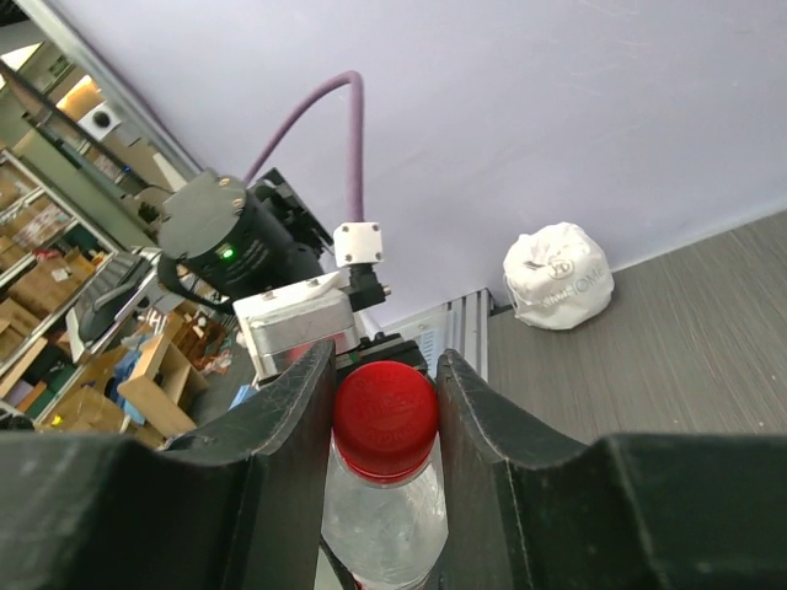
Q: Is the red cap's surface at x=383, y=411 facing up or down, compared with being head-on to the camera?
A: up
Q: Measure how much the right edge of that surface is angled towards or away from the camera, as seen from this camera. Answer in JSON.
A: {"direction": "away", "degrees": 1}
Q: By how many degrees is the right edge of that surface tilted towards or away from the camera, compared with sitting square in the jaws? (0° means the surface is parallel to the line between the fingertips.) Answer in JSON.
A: {"direction": "away", "degrees": 2}
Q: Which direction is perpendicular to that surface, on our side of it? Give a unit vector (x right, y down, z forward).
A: (0.03, -0.40, -0.92)
